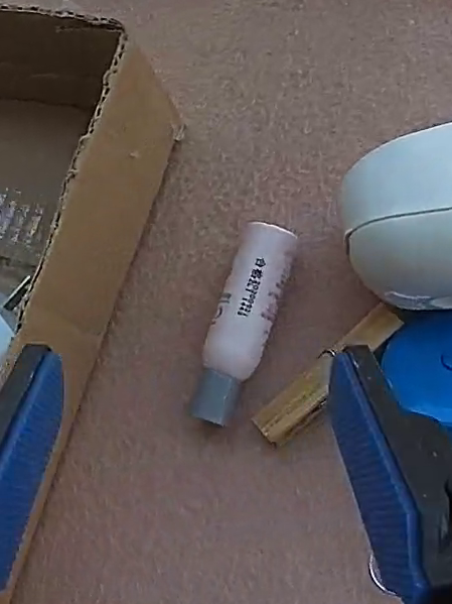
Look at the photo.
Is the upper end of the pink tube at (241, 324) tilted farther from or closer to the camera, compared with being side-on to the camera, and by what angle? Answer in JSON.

{"direction": "farther", "degrees": 3}

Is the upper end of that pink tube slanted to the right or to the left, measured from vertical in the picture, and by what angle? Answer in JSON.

{"direction": "right", "degrees": 18}

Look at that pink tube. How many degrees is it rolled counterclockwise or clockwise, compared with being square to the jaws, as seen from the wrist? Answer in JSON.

{"direction": "CW", "degrees": 21}

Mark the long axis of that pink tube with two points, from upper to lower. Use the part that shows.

(273, 224) and (208, 424)

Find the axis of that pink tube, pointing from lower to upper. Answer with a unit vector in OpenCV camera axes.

(0.31, -0.95, 0.08)

